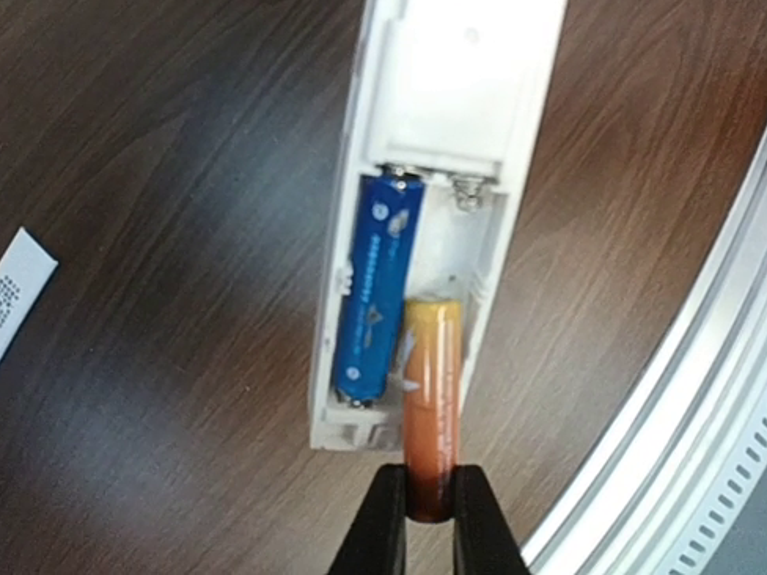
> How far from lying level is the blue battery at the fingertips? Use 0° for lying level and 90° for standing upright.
27 deg
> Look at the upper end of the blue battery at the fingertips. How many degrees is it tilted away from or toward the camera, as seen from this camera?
27 deg toward
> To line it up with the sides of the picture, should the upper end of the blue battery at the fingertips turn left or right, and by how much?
turn it 9 deg left
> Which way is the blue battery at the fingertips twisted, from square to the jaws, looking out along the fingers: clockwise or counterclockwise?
clockwise
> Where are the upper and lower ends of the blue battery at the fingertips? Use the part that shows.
<394, 171> and <357, 402>
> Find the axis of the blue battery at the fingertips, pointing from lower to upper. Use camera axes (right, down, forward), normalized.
x=0.15, y=-0.89, z=-0.43
